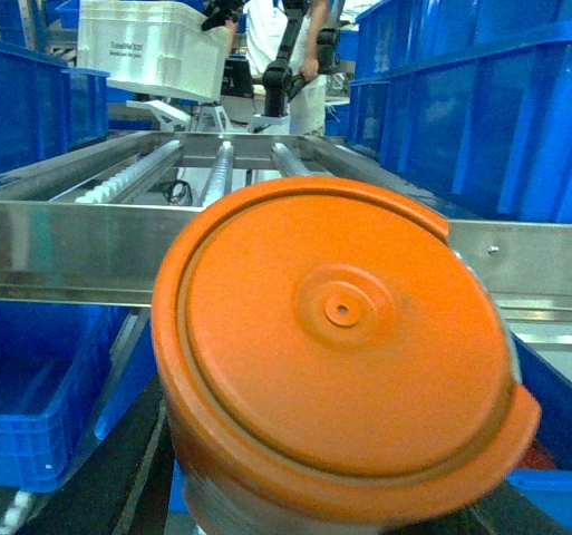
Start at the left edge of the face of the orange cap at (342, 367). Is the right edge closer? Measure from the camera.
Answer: No
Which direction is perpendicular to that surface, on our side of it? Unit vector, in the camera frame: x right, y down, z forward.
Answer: [0.17, -0.18, -0.97]
